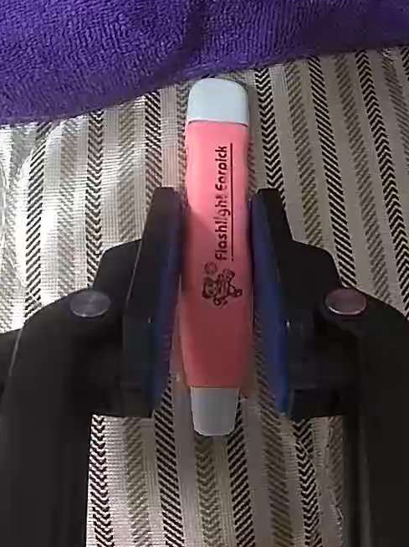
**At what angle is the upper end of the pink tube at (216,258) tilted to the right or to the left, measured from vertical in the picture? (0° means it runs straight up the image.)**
1 deg right

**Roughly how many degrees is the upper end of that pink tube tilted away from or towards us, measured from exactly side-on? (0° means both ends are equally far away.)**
5 deg away

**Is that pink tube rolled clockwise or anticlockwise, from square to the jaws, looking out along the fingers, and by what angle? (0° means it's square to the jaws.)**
2 deg clockwise

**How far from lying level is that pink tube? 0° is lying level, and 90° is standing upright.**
6 deg

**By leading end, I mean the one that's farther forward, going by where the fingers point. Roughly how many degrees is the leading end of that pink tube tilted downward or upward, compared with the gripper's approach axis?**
49 deg up

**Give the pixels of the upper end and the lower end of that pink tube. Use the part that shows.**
(219,79) and (212,435)

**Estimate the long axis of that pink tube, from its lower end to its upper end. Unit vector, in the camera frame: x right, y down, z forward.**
(0.03, -1.00, 0.05)

